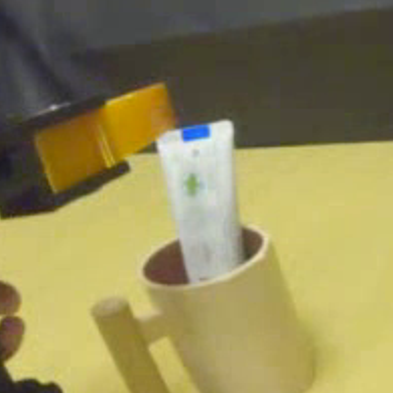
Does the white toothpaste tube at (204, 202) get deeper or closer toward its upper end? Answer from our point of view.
Closer.
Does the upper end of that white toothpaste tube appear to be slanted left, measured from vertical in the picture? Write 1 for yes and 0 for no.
1
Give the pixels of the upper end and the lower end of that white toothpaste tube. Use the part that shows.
(192, 123) and (218, 280)
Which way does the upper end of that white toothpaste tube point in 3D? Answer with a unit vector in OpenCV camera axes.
x=-0.14, y=-0.96, z=-0.24
